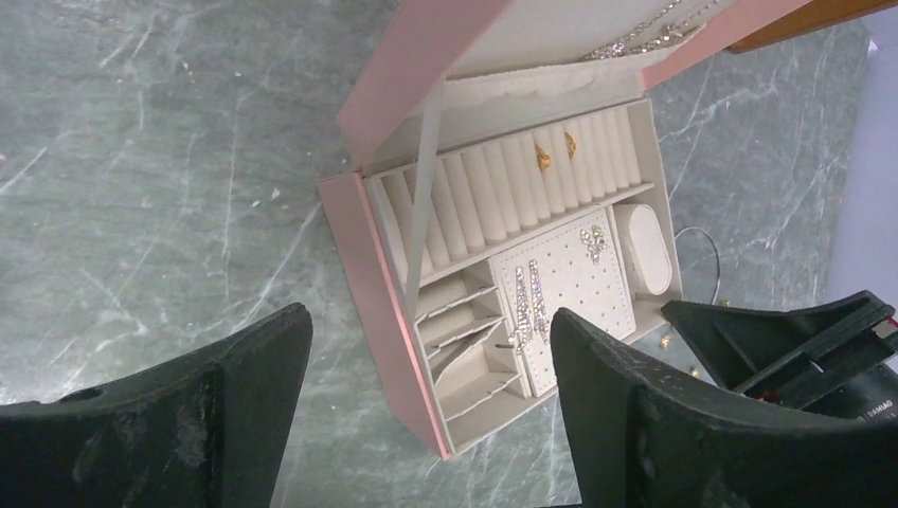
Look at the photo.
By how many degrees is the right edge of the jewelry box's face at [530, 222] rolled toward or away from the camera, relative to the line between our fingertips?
30 degrees away
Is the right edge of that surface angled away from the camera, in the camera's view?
yes
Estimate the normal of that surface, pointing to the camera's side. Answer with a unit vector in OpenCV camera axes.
x=0.50, y=-0.04, z=-0.86
